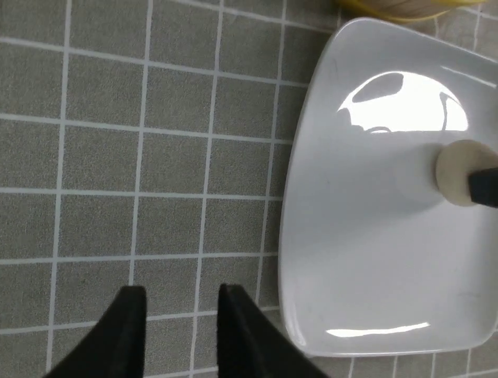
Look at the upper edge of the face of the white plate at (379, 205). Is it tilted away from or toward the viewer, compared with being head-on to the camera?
Toward.

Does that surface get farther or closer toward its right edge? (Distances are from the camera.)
Farther.

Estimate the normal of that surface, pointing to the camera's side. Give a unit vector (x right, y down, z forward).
x=0.57, y=0.09, z=-0.82

